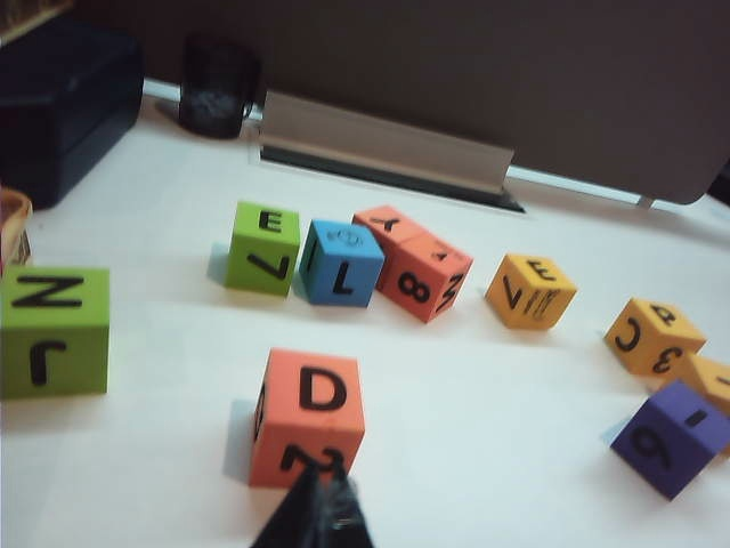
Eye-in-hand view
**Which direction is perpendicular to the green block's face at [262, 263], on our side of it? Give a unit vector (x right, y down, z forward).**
x=0.13, y=0.57, z=-0.81

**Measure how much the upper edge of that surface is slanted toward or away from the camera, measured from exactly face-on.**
33° toward.

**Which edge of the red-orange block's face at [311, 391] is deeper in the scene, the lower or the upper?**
Upper.

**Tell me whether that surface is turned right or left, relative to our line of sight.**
Right.

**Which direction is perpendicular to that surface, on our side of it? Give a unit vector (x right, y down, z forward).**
x=0.28, y=-0.80, z=-0.53

